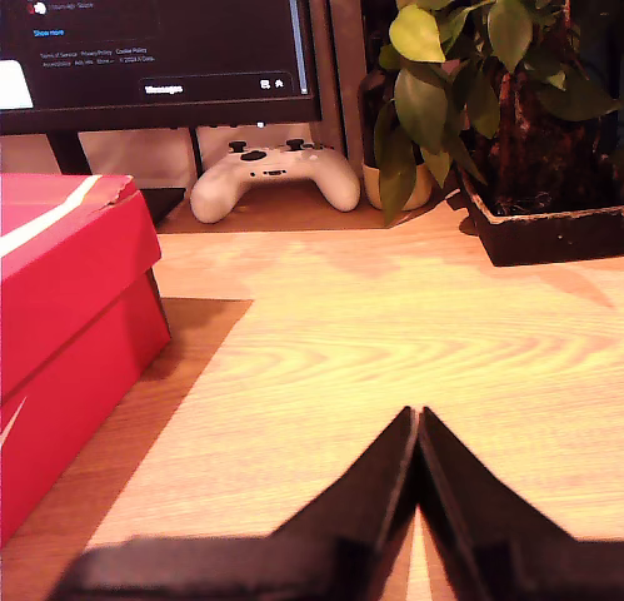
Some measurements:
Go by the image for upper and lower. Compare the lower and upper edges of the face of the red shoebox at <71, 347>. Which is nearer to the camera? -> upper
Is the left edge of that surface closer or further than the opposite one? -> closer
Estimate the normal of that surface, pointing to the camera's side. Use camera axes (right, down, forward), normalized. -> x=0.96, y=0.14, z=-0.25
